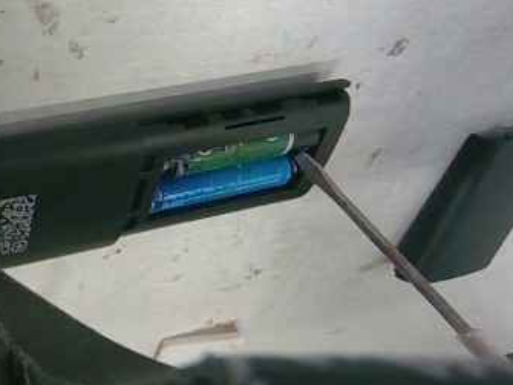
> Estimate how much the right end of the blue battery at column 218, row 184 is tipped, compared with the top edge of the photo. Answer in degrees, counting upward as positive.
12
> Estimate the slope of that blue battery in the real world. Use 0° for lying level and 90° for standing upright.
0 degrees.
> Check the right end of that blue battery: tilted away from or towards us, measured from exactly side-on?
Away.
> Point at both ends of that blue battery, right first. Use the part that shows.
column 296, row 168 and column 147, row 199
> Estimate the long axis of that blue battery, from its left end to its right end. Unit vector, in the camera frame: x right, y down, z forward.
(0.75, -0.19, 0.63)
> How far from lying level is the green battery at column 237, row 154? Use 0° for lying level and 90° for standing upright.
1 degree.
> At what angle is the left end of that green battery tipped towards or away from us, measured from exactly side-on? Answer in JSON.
{"direction": "towards", "degrees": 40}
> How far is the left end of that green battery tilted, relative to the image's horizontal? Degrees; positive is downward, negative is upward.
11
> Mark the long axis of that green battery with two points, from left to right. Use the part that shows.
column 163, row 169 and column 319, row 137
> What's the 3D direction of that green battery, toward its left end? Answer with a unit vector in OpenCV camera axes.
(-0.74, 0.19, -0.64)
